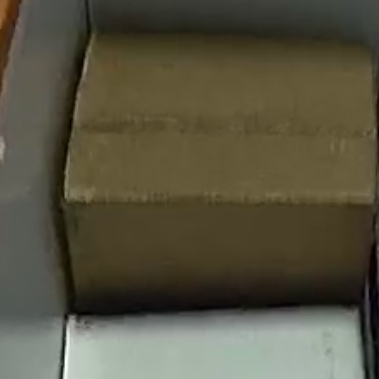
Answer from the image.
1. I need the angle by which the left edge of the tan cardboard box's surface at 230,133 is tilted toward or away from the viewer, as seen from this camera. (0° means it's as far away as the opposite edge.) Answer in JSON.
{"direction": "toward", "degrees": 5}
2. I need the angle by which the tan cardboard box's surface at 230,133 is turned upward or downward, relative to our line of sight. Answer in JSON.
{"direction": "up", "degrees": 40}
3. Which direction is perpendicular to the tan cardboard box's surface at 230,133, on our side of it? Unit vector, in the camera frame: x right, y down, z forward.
[0.03, -0.61, -0.79]
